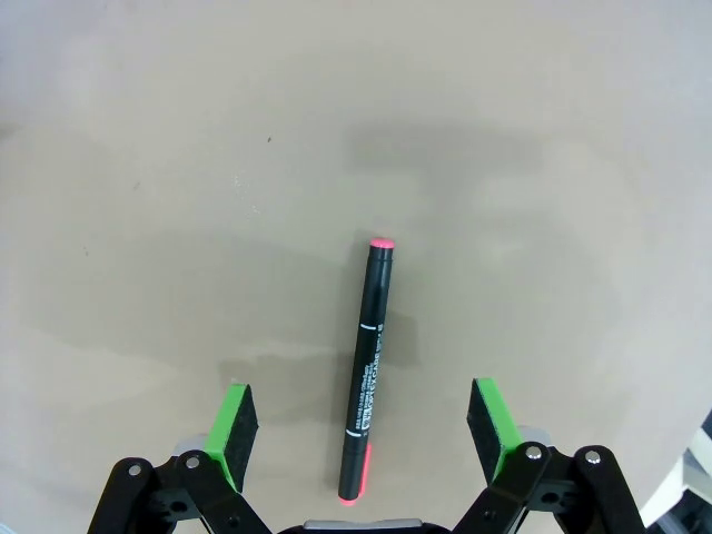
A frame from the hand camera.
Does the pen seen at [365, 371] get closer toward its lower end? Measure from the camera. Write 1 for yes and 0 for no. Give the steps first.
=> Ends: lower [347, 504]; upper [382, 238]
Axis, upper to lower (right, down, forward): x=-0.10, y=0.97, z=0.22
Result: 0
